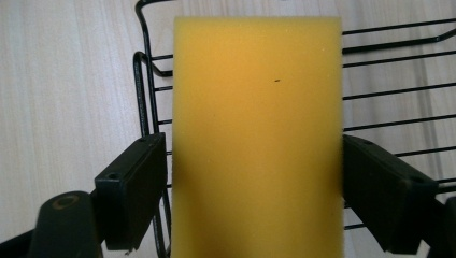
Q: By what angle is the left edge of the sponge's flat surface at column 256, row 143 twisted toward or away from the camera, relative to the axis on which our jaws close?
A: 0 degrees.
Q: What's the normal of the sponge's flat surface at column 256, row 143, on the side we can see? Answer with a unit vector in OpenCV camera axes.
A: [0.02, -0.02, -1.00]
